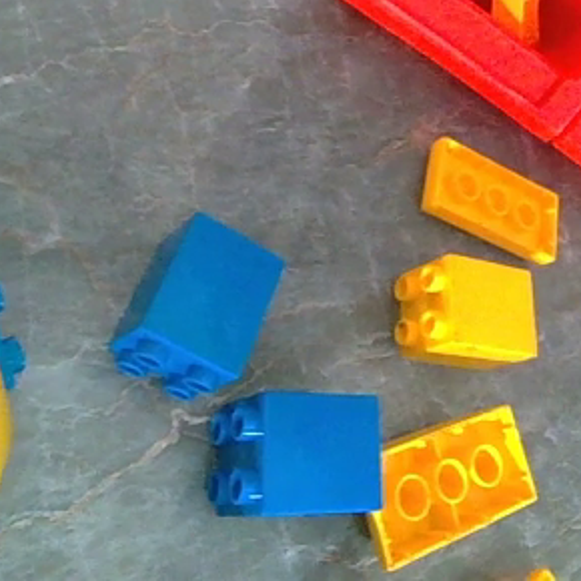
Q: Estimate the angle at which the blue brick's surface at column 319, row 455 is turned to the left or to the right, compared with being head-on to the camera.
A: 28° to the right.
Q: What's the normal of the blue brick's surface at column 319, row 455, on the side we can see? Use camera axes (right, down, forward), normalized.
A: x=0.44, y=-0.19, z=-0.87
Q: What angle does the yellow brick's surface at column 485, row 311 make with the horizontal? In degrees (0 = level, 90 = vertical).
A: 1°.
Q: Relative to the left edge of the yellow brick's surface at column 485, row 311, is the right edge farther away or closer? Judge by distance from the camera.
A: Farther away.
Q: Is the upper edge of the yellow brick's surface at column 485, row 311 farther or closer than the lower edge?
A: Farther.
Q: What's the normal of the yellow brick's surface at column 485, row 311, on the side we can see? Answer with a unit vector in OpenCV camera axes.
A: x=0.44, y=-0.20, z=-0.88
